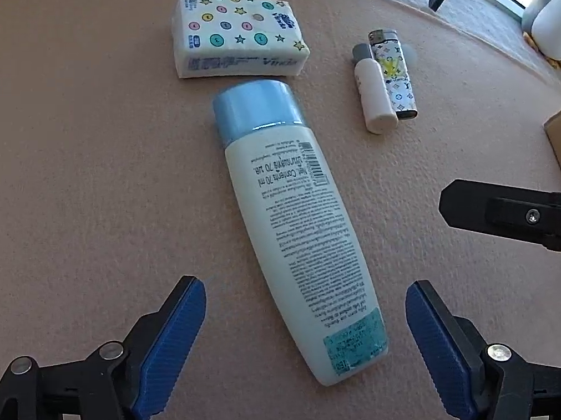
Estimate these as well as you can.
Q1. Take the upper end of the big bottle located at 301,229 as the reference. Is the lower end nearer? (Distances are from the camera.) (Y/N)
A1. Y

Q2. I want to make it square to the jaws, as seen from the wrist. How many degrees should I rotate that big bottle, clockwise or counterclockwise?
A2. turn it 23 degrees clockwise

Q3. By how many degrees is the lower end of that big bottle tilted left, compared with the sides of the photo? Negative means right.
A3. -20

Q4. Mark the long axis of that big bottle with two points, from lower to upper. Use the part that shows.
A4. 356,377 and 249,80

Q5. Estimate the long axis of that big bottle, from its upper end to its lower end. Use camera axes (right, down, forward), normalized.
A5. (0.32, 0.93, -0.19)

